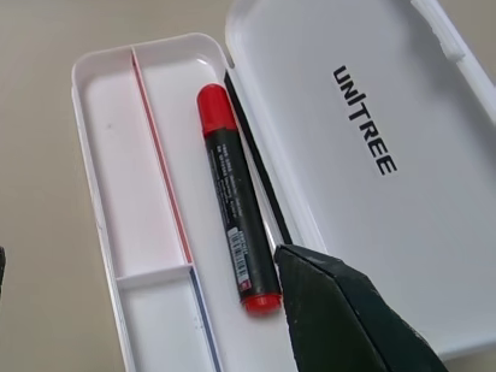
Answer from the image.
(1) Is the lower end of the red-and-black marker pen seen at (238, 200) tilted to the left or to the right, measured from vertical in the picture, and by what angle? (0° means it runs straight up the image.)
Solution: 13 degrees right.
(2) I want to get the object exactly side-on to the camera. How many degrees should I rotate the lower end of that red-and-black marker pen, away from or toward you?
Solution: Turn it 26 degrees away from me.
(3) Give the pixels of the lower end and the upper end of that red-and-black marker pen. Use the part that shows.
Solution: (264, 315) and (211, 84)
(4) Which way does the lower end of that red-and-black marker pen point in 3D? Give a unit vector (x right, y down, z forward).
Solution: [0.21, 0.87, -0.44]
